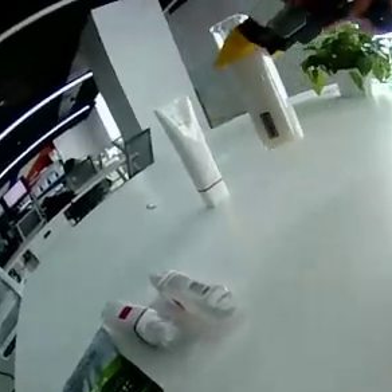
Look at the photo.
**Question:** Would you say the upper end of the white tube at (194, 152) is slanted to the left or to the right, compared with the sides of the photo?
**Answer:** left

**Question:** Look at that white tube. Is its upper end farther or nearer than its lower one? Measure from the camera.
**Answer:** nearer

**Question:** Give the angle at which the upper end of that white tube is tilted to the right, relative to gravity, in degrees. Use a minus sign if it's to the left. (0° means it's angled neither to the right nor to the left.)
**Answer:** 0

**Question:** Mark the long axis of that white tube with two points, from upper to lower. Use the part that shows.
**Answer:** (171, 101) and (218, 204)

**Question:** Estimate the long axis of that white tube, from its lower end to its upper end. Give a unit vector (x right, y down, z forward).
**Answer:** (-0.45, -0.84, -0.29)

